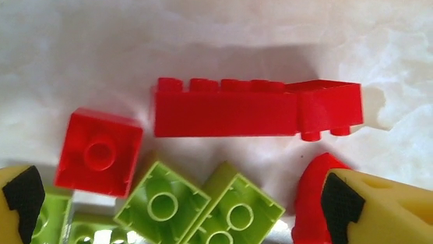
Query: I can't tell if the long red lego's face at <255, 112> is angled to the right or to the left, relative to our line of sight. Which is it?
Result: Right
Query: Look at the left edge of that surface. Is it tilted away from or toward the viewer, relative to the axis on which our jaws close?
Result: Toward
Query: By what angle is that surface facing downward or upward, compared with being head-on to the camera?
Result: Down by 9°
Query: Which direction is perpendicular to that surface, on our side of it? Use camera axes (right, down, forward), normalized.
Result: (0.29, 0.17, -0.94)
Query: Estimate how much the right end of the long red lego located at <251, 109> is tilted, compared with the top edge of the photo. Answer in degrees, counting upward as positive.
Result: 1
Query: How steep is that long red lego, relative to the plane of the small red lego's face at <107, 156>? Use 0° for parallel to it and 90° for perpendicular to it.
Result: 4°
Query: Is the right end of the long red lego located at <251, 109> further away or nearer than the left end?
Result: Further away
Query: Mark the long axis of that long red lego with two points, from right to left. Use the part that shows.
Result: <362, 108> and <154, 111>
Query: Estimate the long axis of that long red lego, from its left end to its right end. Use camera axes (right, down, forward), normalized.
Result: (0.96, -0.03, 0.29)
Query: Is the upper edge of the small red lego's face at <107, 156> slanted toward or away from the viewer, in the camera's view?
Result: Toward
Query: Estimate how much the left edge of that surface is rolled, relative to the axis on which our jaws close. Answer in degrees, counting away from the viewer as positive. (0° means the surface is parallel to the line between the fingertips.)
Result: -7
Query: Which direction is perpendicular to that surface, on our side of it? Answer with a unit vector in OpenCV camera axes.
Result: (0.23, 0.17, -0.96)
